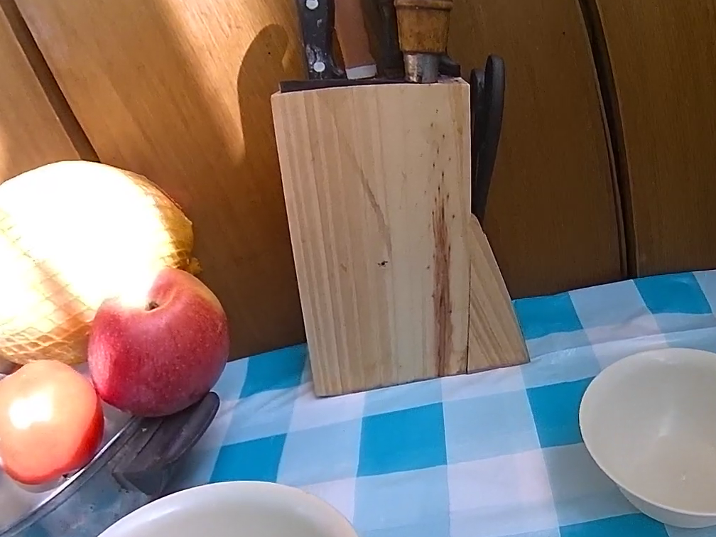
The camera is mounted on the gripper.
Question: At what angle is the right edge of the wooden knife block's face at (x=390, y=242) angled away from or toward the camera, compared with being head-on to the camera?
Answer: Toward the camera by 2°

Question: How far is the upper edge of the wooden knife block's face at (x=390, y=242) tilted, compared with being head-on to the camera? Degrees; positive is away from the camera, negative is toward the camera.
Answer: -22

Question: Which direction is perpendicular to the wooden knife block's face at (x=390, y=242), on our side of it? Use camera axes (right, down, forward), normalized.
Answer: x=-0.09, y=0.42, z=-0.90

